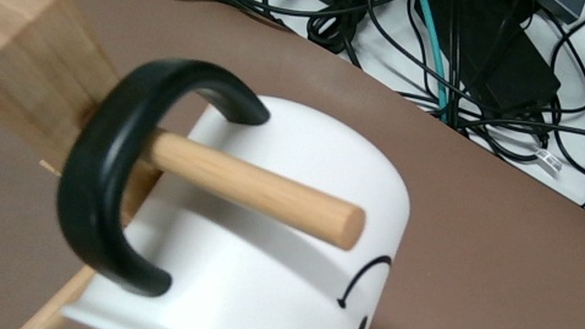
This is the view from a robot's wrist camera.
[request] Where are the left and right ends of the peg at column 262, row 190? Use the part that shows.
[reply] column 148, row 144 and column 363, row 231
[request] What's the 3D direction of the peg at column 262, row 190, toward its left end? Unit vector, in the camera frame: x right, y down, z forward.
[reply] [-0.78, -0.28, 0.57]
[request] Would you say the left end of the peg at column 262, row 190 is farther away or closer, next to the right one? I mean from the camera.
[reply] farther away
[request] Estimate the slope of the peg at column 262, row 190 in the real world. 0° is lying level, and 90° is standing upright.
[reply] 21 degrees
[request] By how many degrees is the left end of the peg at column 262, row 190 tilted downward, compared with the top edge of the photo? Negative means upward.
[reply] -22
